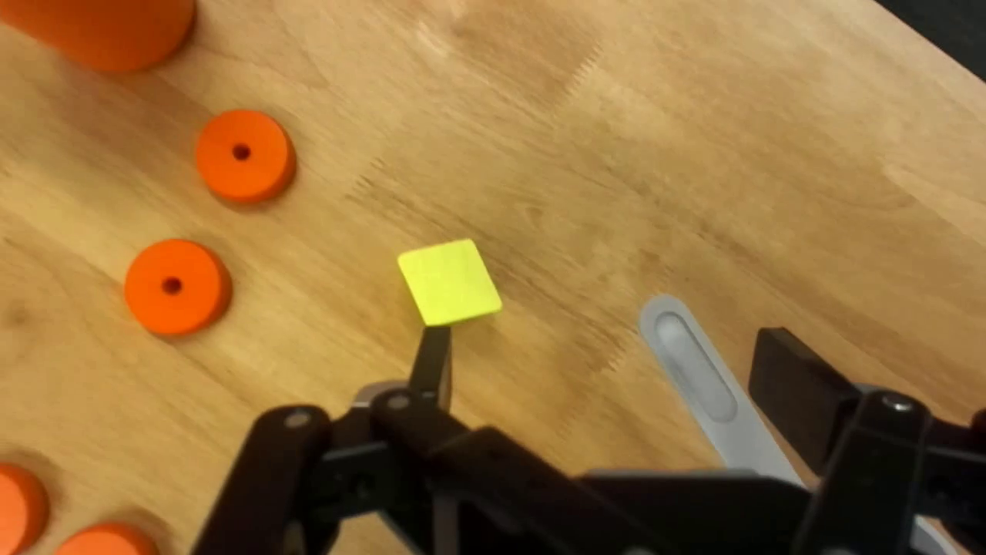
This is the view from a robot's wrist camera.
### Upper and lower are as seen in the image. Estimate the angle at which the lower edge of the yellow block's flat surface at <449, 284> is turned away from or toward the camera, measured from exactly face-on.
toward the camera by 4 degrees

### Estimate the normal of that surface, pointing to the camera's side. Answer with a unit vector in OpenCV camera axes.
(0.08, -0.09, -0.99)

